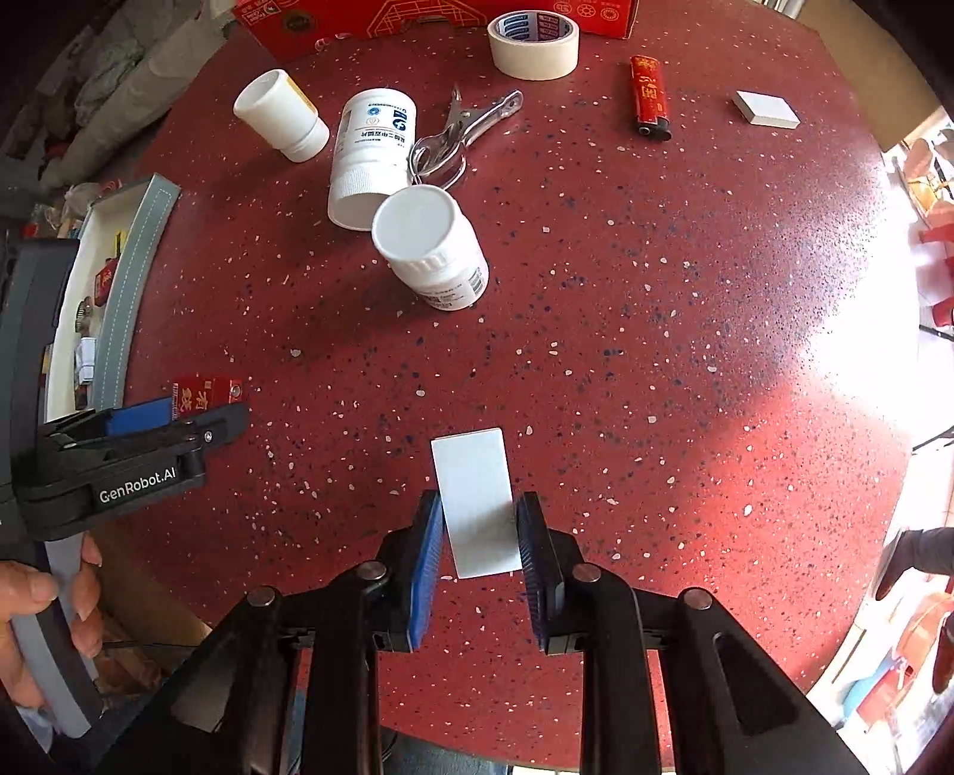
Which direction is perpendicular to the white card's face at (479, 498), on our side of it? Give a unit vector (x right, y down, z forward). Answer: [0.05, -0.02, -1.00]
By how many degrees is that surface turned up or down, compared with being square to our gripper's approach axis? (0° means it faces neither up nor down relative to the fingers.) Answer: up by 13 degrees
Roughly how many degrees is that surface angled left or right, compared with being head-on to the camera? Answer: right by 3 degrees
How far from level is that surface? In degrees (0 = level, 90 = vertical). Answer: 12 degrees
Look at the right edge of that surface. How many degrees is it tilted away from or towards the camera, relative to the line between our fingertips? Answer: away from the camera by 3 degrees
